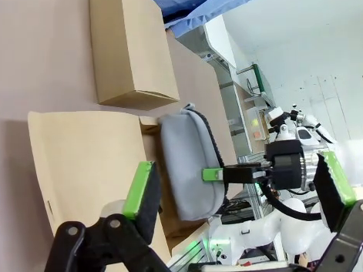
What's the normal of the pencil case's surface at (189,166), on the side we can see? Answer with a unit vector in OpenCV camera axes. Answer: x=0.05, y=-0.11, z=-0.99
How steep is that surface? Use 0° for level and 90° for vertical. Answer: 61 deg
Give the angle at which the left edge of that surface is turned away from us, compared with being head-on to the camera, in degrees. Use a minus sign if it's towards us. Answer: -4
